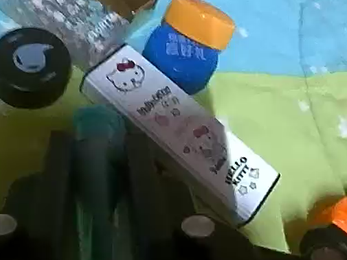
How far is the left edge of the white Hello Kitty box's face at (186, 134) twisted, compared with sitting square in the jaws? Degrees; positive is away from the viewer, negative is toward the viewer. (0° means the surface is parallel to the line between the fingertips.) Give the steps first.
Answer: Normal (right, down, forward): x=0.32, y=-0.42, z=-0.85
Line between the fingertips: x=0.98, y=-0.02, z=0.18
Result: -10
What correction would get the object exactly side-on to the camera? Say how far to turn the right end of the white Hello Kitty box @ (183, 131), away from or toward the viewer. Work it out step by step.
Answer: Ends: right (263, 207); left (104, 54)
Axis, left to right (right, down, forward): x=0.71, y=0.70, z=-0.08
Result: turn it away from the viewer by 4°
